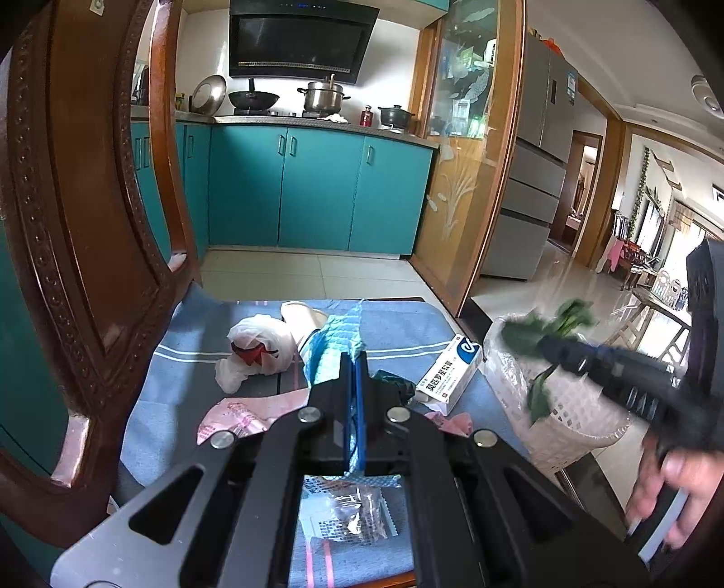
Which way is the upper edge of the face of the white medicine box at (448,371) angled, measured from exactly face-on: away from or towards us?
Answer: away
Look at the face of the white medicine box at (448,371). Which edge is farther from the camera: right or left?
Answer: right
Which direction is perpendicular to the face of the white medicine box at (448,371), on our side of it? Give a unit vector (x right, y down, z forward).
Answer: x=0.10, y=-0.87, z=-0.49
